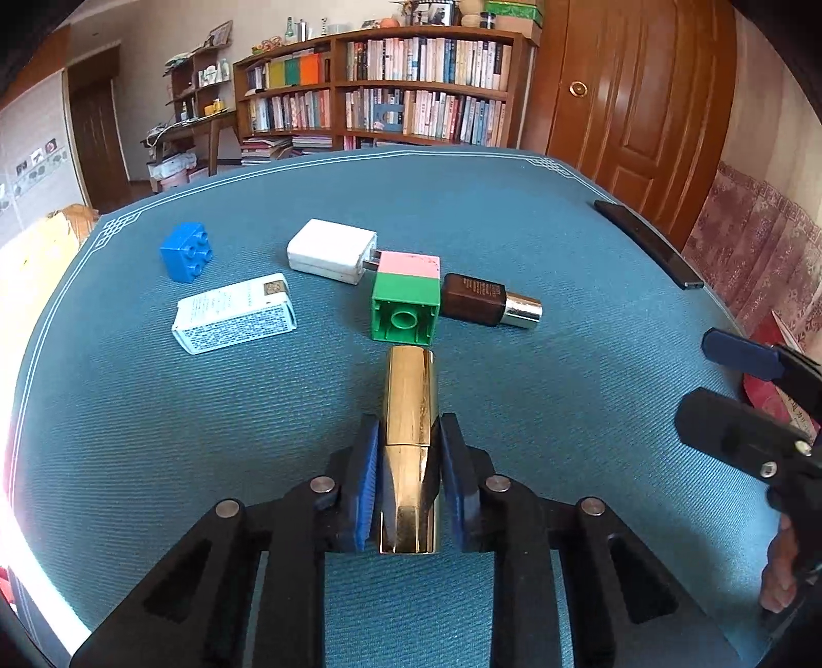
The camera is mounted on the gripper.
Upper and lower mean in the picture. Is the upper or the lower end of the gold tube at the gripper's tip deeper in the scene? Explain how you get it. Ends: upper [413, 346]; lower [406, 554]
Axis, lower to upper (right, down, forward): x=0.02, y=-0.86, z=0.51
Result: upper
